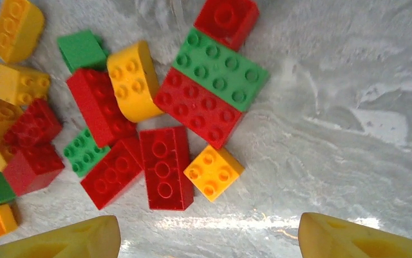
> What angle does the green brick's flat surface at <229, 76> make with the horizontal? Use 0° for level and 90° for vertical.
2 degrees
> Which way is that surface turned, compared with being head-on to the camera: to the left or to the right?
left
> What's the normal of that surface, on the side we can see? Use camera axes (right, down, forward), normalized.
x=-0.32, y=0.12, z=-0.94
